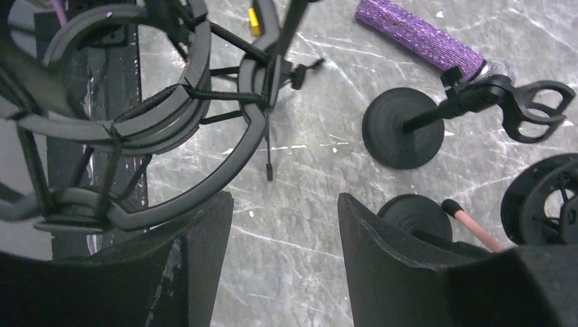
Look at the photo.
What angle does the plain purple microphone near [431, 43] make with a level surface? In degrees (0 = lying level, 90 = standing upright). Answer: 6°.
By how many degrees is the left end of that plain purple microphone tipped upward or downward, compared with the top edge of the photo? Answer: Up by 27°.
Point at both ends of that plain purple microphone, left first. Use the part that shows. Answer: [357, 6] and [512, 84]
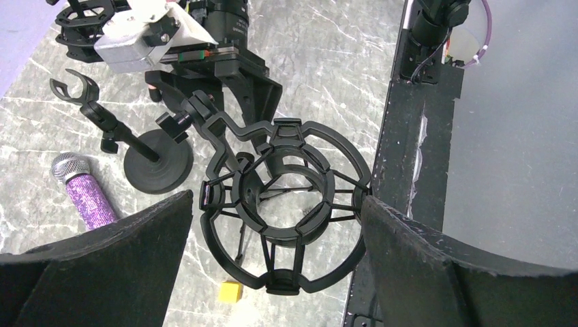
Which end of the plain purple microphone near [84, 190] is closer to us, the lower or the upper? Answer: Lower.
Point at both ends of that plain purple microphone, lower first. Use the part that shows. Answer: [103, 227] and [63, 153]
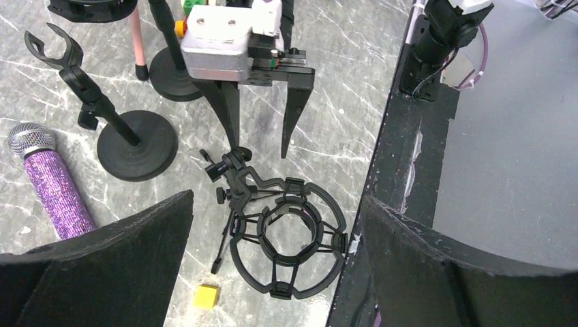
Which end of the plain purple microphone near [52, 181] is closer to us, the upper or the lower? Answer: Lower.
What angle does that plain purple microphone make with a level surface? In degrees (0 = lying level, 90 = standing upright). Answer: 3°.
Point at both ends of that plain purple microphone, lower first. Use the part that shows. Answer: [79, 235] and [23, 123]
